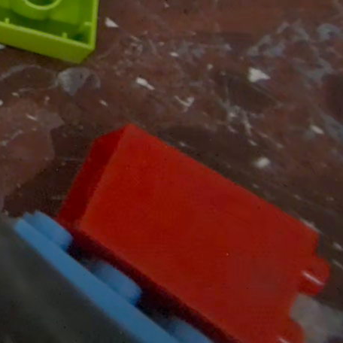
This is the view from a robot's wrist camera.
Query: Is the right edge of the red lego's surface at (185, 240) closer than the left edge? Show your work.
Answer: Normal (right, down, forward): [0.33, -0.12, -0.94]
Result: nope
